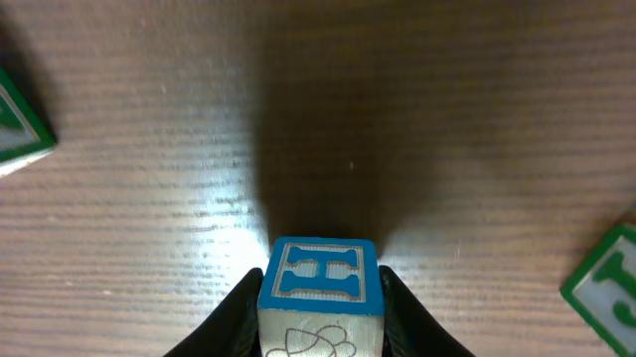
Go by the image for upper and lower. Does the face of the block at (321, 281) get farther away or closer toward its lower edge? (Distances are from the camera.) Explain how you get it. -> Normal (right, down, forward): (0.00, -0.88, -0.47)
Result: closer
